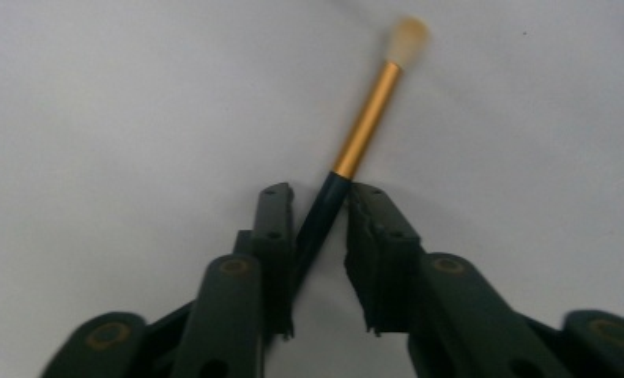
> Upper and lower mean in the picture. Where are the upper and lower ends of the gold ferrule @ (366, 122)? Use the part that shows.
(396, 64) and (340, 175)
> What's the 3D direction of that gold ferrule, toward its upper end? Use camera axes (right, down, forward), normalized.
x=0.44, y=-0.89, z=-0.08
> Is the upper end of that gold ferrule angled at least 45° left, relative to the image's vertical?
no
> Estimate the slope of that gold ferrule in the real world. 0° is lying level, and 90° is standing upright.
1°
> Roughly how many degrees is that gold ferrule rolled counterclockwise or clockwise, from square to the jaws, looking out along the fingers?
26° clockwise
